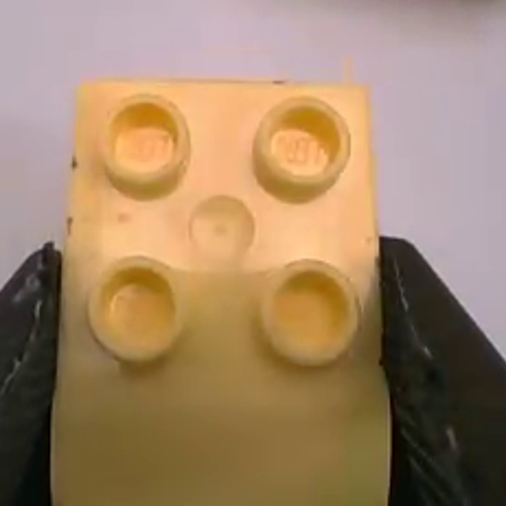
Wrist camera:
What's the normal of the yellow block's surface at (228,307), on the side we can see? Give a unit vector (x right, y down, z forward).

x=0.06, y=-0.12, z=-0.99

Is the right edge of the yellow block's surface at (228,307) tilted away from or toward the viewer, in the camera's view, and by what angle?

away from the viewer by 2°

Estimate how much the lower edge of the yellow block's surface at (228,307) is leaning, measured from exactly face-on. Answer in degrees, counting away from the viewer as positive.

-4

